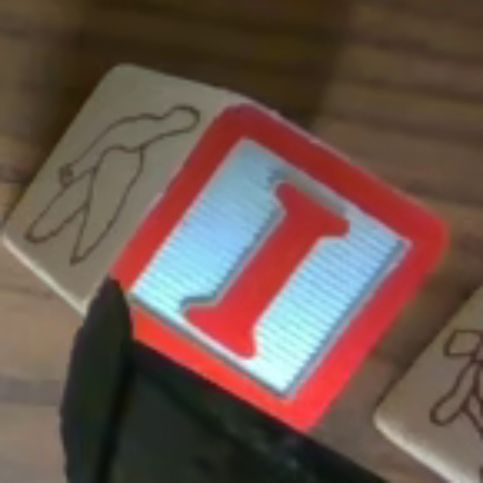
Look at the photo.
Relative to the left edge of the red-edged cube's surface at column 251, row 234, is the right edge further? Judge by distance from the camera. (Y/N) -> Y
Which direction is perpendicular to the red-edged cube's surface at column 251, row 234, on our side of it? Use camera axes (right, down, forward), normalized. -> [0.46, 0.28, -0.84]
